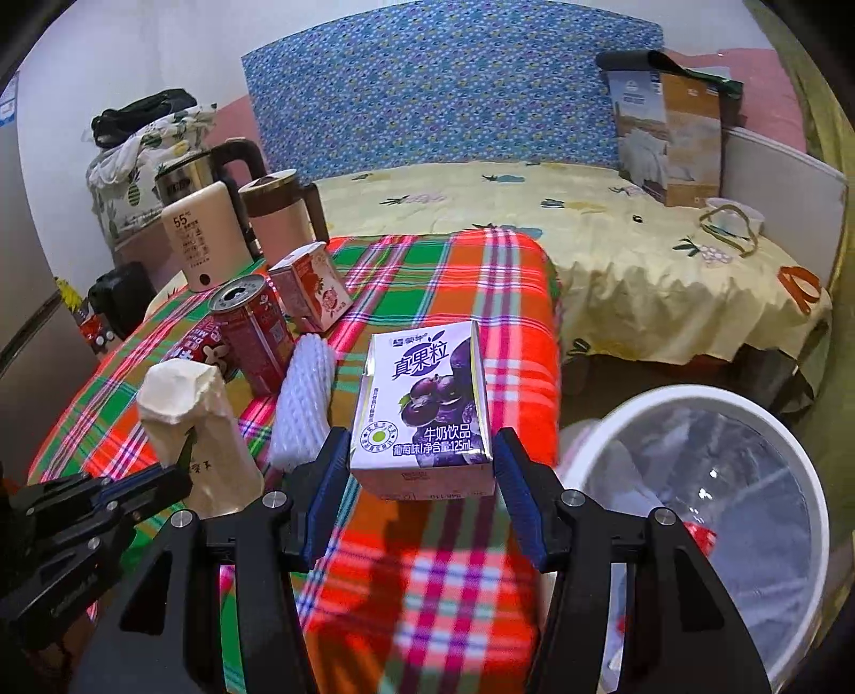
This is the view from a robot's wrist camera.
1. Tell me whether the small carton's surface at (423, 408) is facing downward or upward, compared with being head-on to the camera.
Upward
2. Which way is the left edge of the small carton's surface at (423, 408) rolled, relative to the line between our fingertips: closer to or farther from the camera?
Farther from the camera
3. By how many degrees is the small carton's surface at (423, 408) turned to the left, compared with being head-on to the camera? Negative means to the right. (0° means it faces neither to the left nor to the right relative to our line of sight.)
16
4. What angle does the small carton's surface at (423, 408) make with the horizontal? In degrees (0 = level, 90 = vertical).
7 degrees
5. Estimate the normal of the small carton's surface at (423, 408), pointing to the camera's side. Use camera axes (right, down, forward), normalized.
(-0.22, -0.71, -0.67)
